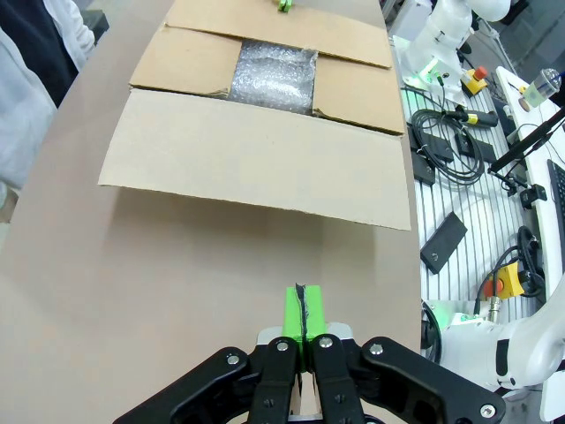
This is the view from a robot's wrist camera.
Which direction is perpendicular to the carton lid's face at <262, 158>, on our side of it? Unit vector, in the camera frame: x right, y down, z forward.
(0.21, -0.39, -0.90)
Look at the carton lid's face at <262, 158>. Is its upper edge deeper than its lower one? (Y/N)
Y
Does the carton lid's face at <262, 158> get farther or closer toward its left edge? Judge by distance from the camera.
Closer.
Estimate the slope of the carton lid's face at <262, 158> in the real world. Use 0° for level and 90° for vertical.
1 deg.
